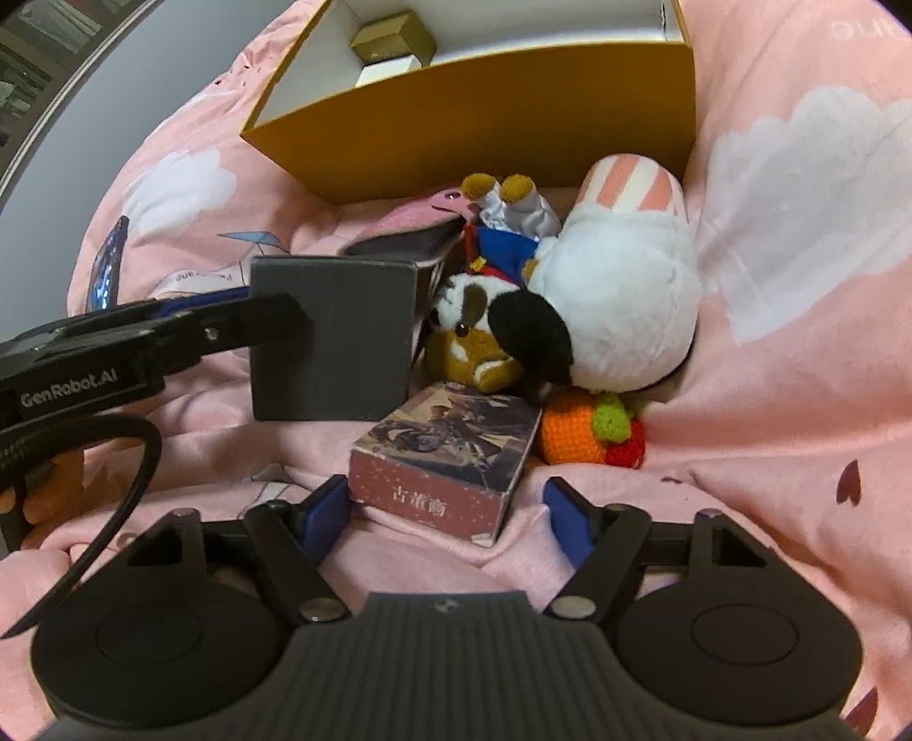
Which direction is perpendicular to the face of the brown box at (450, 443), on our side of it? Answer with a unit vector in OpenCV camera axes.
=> (0.15, -0.96, -0.23)
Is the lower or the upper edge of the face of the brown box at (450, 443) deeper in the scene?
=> upper
